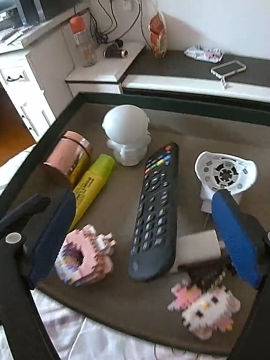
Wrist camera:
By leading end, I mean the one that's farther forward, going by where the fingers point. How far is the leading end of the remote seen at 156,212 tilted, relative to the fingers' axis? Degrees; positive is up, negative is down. 23
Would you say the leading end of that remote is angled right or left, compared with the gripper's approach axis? right
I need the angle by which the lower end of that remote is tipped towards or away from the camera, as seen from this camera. 37 deg towards the camera
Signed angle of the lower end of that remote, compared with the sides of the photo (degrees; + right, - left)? -7
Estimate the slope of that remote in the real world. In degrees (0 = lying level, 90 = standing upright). 9 deg
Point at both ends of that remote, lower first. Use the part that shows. 147,283 and 164,141
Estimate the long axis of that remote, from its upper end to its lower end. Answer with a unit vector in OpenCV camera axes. (-0.16, 0.75, -0.65)
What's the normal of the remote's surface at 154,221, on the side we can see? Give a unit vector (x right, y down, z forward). (-0.70, -0.55, -0.46)
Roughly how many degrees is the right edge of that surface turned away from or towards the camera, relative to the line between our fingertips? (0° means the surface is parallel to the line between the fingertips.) 44 deg towards the camera
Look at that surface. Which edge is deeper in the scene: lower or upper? the upper edge
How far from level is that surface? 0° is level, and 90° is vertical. 38 deg
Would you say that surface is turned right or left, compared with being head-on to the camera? left
